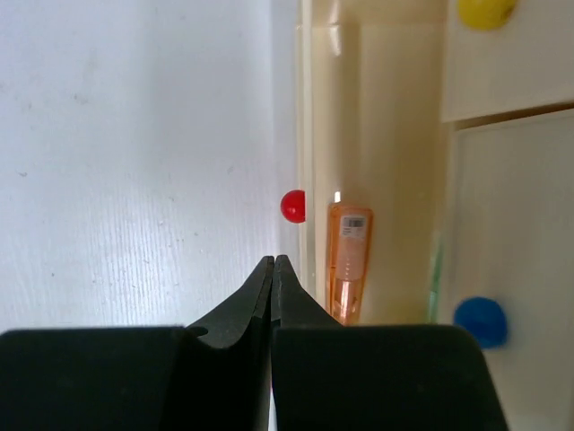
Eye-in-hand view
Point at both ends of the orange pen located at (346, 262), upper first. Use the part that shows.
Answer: (351, 202) and (341, 323)
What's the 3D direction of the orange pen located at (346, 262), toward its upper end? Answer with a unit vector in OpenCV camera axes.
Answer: [0.05, -0.99, -0.14]
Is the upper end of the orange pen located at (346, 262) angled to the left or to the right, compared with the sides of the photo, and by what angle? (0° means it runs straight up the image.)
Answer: Right by 5°.
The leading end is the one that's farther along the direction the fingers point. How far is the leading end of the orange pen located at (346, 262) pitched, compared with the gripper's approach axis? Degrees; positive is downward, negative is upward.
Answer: -49
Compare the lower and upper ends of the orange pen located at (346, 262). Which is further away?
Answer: Lower.
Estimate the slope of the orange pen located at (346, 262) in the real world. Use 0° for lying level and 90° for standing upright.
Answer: 1°.
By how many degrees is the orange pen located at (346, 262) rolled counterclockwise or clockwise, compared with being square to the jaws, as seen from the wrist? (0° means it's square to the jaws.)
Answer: CW by 5°.
